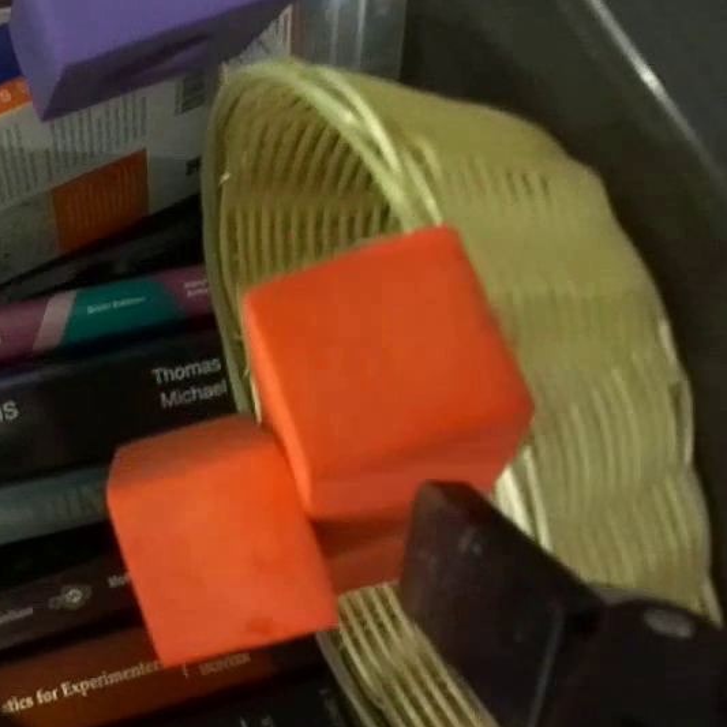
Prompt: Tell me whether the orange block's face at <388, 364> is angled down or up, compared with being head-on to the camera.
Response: up

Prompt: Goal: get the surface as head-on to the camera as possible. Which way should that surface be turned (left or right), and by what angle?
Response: turn it left by 5 degrees

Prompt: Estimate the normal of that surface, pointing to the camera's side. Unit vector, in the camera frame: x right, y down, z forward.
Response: [0.06, -0.29, -0.96]

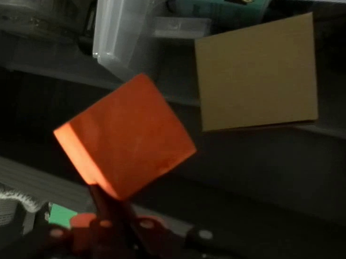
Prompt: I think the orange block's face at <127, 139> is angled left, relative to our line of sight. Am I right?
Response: no

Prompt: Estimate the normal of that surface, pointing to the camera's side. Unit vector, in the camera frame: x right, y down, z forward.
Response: [0.36, -0.17, -0.92]

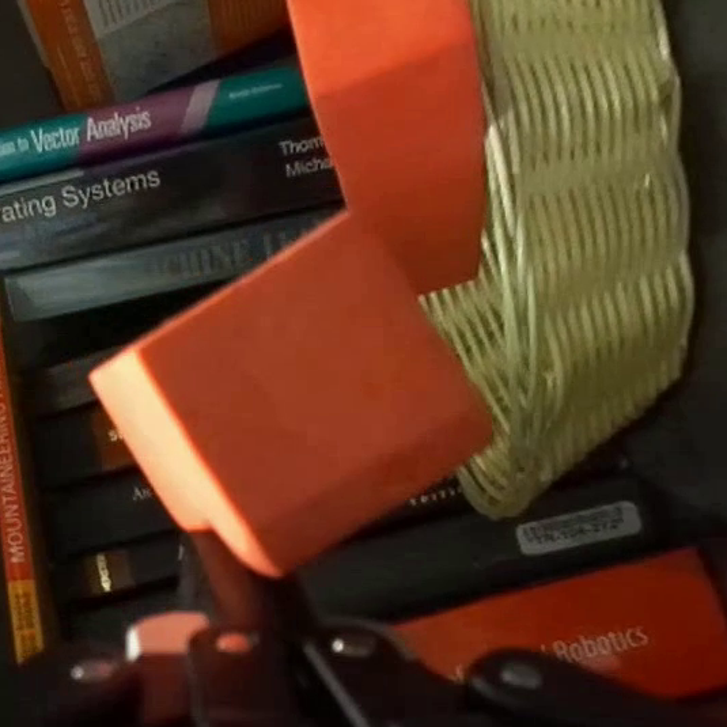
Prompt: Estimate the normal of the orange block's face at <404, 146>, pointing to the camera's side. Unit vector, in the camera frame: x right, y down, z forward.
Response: [0.21, 0.92, -0.34]

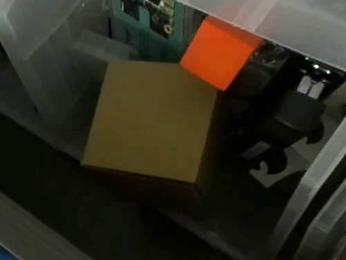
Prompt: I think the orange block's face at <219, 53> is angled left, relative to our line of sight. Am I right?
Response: yes

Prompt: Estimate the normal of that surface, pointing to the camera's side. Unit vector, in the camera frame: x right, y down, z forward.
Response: [-0.39, 0.42, -0.82]

